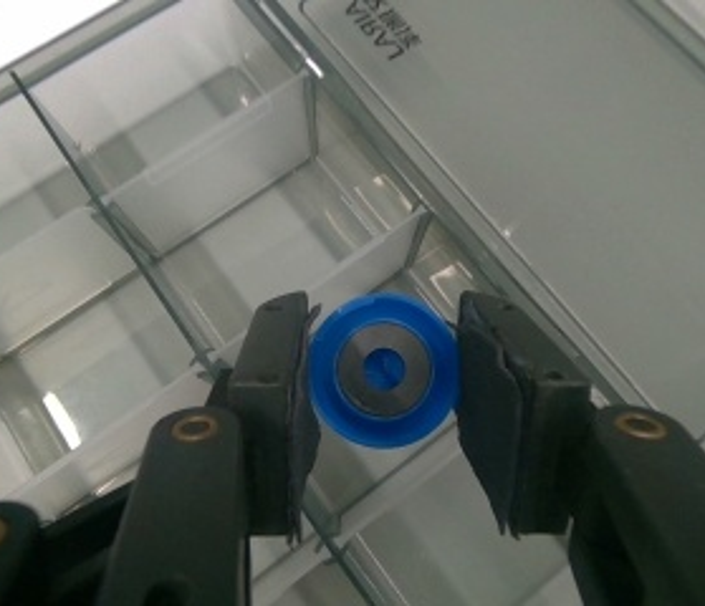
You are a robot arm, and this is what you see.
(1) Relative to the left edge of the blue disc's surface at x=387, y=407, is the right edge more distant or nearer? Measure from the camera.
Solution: more distant
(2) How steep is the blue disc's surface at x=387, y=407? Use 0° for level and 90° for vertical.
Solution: 15°
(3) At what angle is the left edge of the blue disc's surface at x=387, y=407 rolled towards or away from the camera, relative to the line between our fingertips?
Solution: 6° towards the camera
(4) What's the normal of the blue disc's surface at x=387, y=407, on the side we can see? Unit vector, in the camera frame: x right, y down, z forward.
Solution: x=0.15, y=-0.04, z=-0.99
